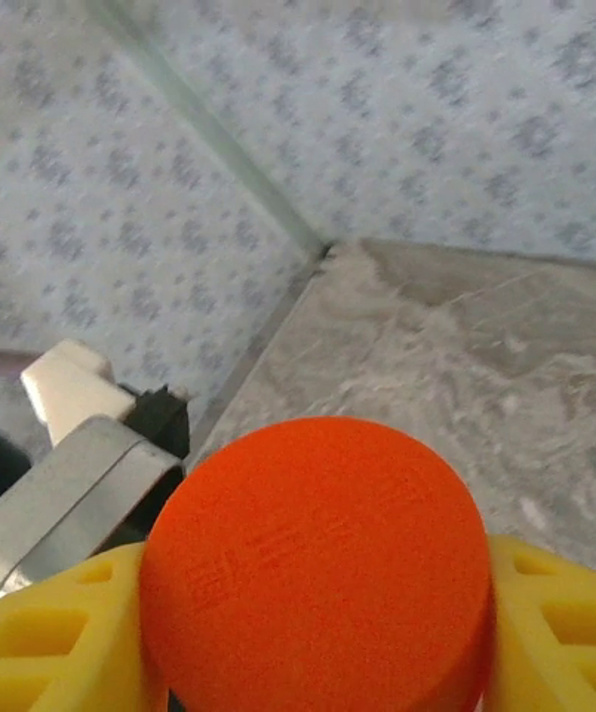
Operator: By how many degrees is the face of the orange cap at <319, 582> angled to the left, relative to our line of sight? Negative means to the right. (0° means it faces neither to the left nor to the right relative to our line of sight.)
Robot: 5
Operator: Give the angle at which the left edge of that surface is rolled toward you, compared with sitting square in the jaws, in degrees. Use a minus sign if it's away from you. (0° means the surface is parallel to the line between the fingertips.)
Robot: -5
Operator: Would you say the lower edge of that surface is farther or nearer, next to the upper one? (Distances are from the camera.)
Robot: Nearer.
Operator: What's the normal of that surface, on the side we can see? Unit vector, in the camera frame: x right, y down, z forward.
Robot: [-0.11, -0.62, -0.77]
